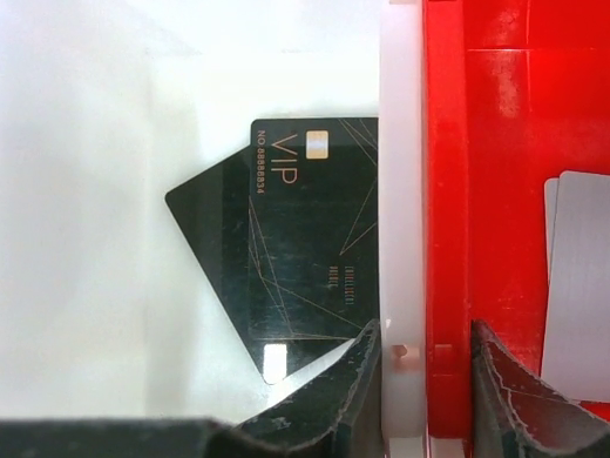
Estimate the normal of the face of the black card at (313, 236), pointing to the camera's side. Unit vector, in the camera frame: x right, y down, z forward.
[-0.32, -0.14, -0.94]
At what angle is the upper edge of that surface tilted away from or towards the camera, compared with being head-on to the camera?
8° away from the camera
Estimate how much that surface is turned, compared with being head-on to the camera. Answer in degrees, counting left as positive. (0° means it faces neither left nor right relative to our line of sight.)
18
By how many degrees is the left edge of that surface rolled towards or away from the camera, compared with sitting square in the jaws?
5° away from the camera
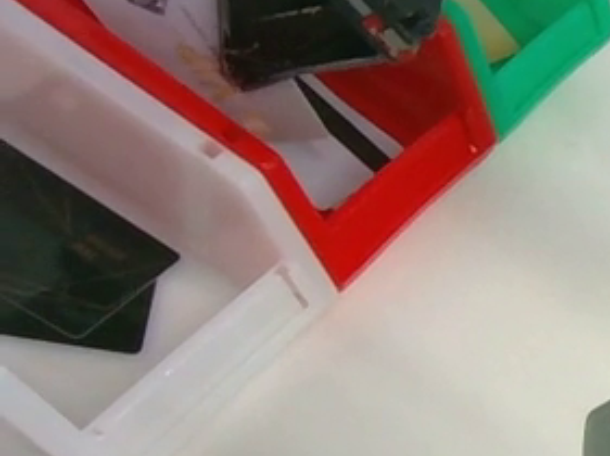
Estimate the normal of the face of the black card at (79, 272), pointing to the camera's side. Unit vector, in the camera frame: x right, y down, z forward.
[0.12, -0.49, -0.86]
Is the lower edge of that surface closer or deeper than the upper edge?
Closer
